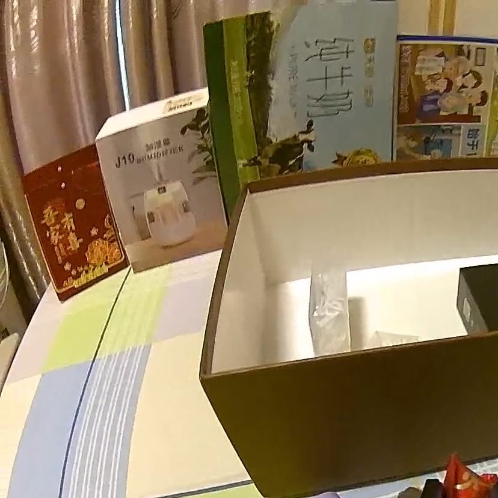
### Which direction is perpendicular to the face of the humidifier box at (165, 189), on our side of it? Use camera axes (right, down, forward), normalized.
[0.05, 0.48, -0.87]

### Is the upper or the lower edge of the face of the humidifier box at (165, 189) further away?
the lower edge

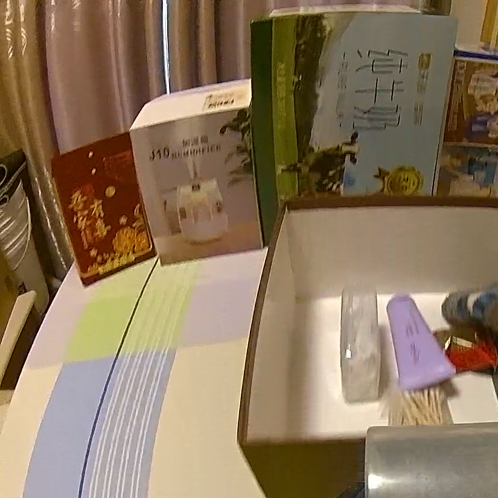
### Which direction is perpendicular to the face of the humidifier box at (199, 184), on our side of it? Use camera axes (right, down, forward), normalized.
[-0.04, 0.55, -0.83]

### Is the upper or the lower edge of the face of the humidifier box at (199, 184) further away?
the lower edge

